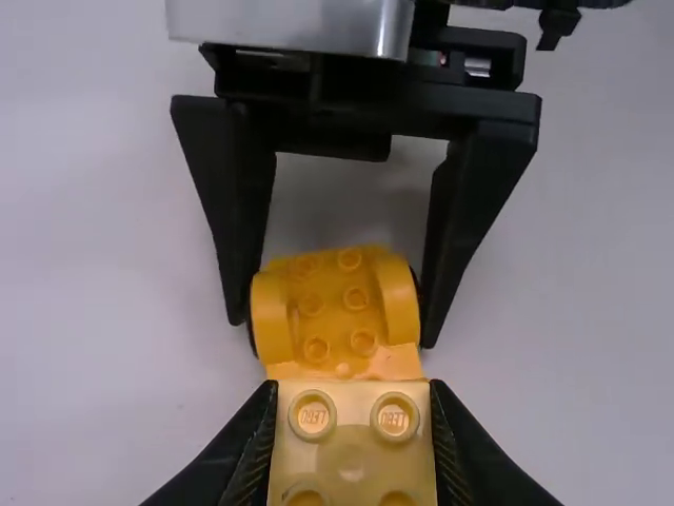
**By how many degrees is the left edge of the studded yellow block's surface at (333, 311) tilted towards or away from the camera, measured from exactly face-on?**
away by 3 deg

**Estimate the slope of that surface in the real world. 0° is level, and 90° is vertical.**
9 deg

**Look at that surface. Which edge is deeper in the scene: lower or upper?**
upper

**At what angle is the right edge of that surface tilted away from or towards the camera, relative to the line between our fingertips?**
towards by 1 deg

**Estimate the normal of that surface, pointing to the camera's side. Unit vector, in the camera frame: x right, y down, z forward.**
[-0.05, -0.38, -0.93]

